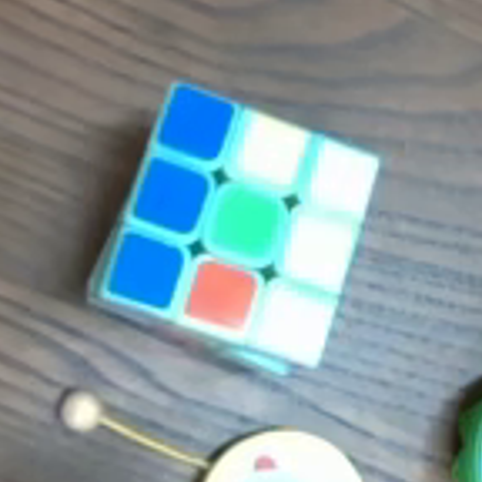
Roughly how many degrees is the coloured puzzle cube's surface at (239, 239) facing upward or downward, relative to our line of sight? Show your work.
Normal (right, down, forward): [0.18, -0.11, -0.98]
Result: 7° up
